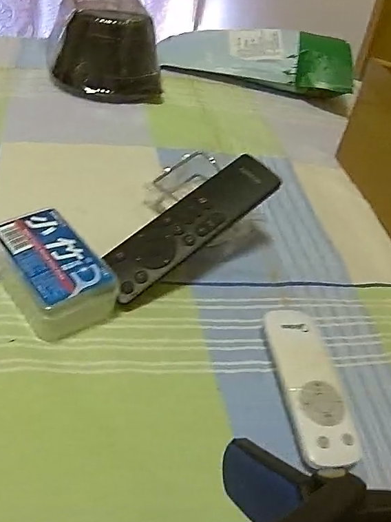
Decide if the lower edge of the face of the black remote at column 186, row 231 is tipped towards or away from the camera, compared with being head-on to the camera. towards the camera
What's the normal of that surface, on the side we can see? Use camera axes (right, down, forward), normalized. (0.09, -0.48, -0.87)
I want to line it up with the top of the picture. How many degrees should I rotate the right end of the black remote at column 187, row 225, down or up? turn it 38 degrees down
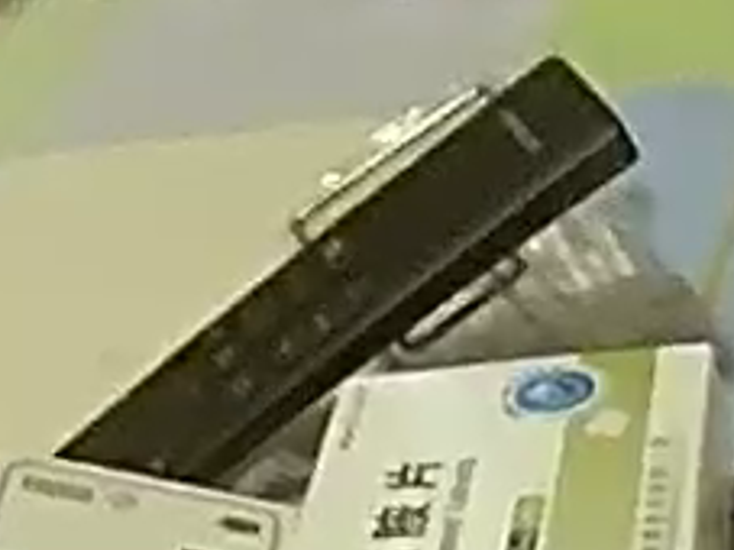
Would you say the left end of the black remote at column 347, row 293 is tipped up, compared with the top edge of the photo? no
